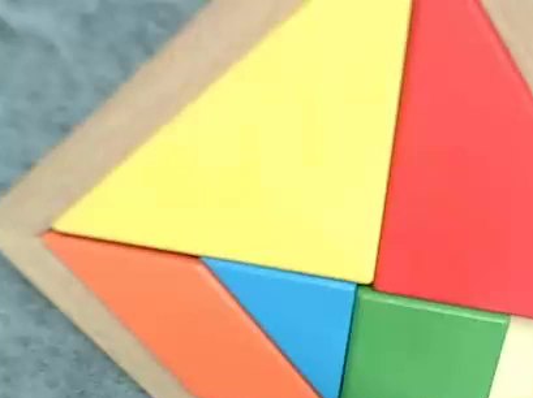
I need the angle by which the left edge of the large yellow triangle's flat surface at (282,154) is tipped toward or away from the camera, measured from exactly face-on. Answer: 14 deg away
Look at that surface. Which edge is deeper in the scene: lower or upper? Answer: lower
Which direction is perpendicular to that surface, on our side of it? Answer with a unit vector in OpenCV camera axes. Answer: [-0.25, 0.27, -0.93]
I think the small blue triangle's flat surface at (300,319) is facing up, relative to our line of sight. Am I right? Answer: no
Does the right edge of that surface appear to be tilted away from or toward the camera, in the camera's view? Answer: toward
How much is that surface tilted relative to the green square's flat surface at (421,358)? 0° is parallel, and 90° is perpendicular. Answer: 1 deg
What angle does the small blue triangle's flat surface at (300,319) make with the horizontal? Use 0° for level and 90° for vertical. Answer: 1 deg
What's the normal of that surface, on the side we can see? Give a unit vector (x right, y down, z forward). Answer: [-0.24, 0.27, -0.93]
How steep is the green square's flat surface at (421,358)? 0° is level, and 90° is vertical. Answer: 1 deg
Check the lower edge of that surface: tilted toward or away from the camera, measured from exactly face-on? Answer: away
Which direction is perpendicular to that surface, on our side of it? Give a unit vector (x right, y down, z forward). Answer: [-0.24, 0.29, -0.93]
